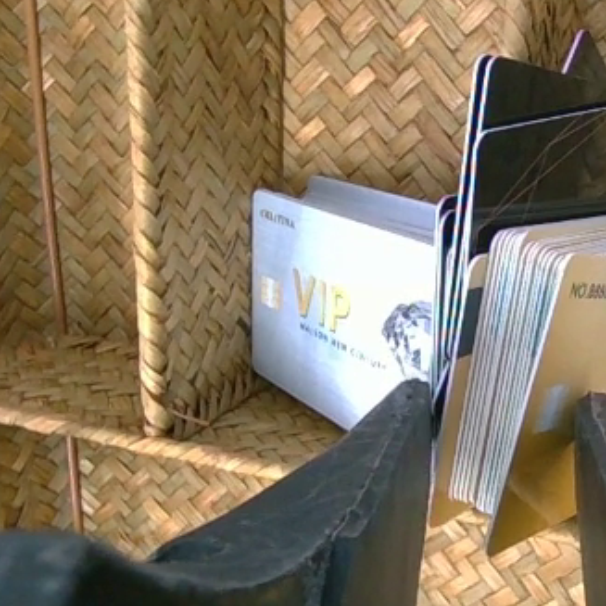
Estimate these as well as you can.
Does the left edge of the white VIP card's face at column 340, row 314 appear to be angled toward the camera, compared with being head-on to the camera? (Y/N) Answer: N
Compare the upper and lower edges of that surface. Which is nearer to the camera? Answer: Upper.
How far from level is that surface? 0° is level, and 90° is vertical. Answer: 26°.
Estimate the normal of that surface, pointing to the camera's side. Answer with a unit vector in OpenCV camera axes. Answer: [-0.80, 0.14, -0.59]
